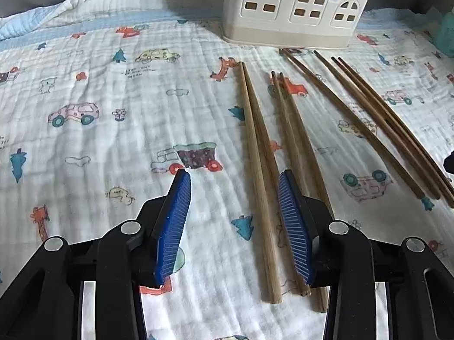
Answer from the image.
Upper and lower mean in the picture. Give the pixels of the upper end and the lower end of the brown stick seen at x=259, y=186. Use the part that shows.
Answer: x=240, y=67 and x=276, y=303
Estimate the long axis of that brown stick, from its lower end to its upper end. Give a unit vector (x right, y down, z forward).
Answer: x=-0.07, y=-0.87, z=0.49
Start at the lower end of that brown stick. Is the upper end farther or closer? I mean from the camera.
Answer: farther
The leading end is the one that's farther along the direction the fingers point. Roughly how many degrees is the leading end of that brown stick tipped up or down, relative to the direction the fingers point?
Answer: up by 32°
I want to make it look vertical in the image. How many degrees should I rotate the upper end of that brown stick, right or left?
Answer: turn it right by 9°
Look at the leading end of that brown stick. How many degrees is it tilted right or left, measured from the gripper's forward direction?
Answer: left by 6°
